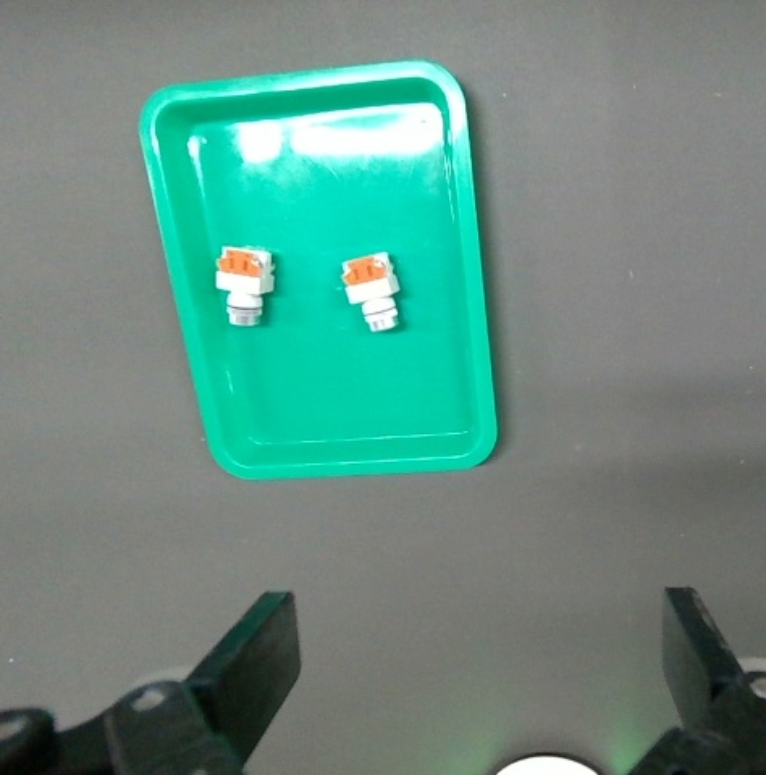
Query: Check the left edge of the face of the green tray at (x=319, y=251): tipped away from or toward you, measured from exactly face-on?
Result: away
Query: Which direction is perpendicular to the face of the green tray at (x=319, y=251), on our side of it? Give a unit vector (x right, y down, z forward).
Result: [-0.27, 0.26, -0.93]
